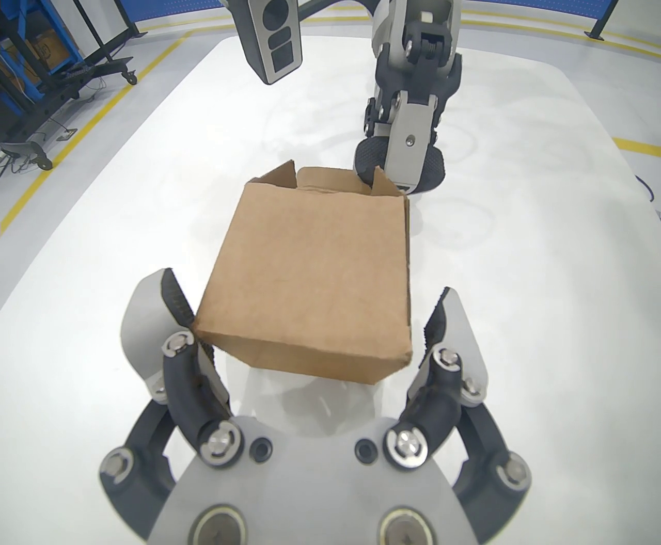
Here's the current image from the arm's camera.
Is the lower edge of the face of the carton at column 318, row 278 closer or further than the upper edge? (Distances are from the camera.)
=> Closer.
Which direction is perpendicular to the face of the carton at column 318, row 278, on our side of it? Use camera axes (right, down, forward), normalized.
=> (0.04, -0.49, -0.87)
